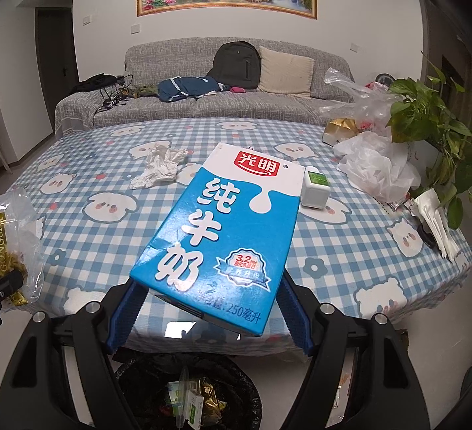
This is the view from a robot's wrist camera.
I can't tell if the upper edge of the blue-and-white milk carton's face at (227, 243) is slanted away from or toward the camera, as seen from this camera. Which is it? Away.
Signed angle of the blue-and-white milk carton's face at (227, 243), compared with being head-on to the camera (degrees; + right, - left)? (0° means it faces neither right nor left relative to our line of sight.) 3
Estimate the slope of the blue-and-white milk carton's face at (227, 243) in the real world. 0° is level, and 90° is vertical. 10 deg.
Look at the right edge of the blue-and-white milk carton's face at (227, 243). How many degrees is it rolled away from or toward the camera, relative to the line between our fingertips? Toward by 1 deg.
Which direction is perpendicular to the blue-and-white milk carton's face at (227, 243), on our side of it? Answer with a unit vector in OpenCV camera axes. x=0.08, y=-0.59, z=-0.80
